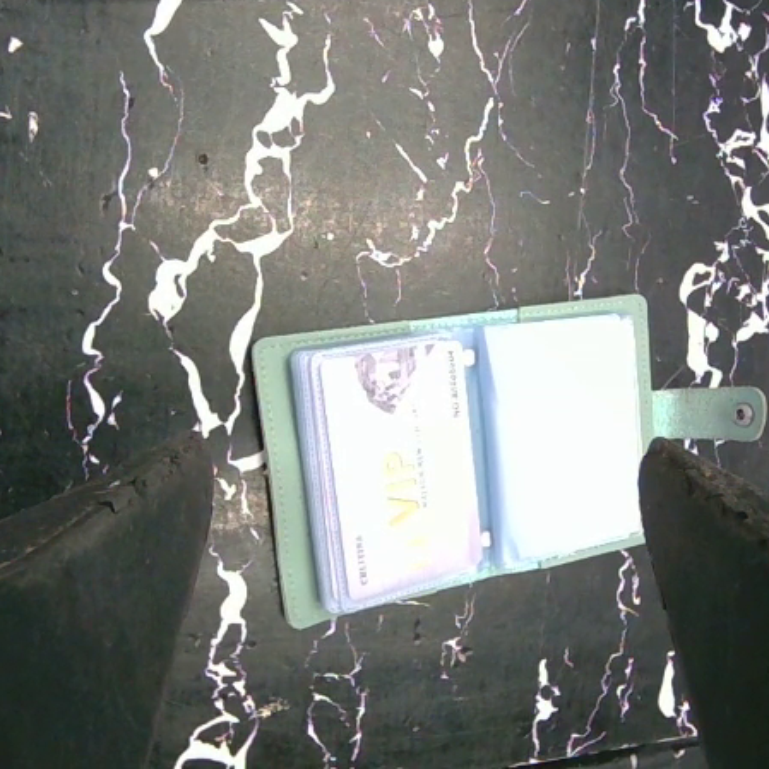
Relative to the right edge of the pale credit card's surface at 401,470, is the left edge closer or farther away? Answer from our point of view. closer
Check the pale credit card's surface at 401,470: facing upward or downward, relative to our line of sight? down
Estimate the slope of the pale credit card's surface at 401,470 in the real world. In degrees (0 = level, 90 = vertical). 3 degrees
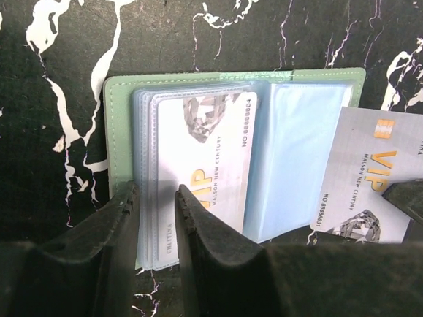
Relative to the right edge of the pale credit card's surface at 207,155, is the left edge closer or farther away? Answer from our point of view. closer
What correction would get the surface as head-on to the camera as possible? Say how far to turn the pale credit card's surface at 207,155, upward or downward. turn it 24 degrees up
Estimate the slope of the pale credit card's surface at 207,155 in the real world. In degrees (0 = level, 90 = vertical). 4 degrees
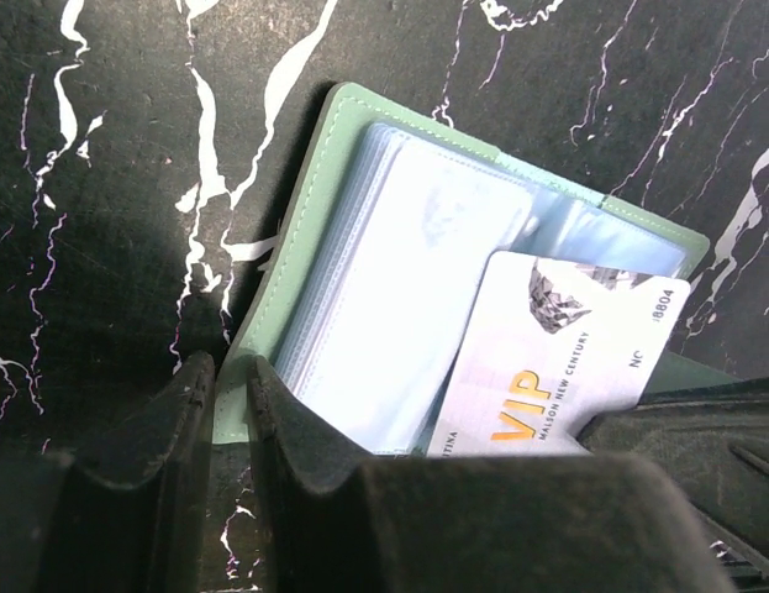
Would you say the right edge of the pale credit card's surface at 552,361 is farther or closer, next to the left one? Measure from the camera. farther
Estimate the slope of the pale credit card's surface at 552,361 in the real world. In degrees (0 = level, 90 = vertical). 28 degrees
